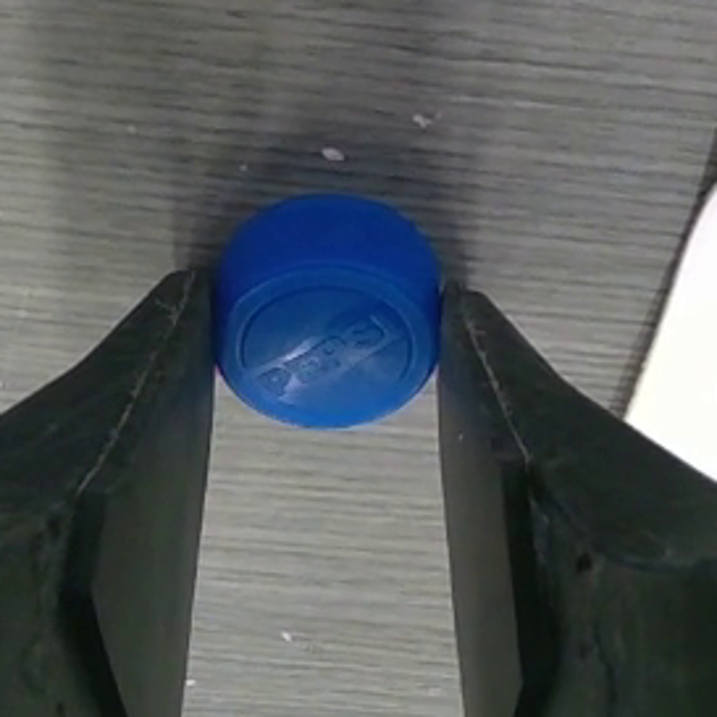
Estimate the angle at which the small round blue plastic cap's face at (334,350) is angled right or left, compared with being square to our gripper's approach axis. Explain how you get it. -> Normal (right, down, forward): x=0.03, y=0.62, z=-0.79
Fingers: x=0.00, y=-0.86, z=0.51
Result: Right by 2°
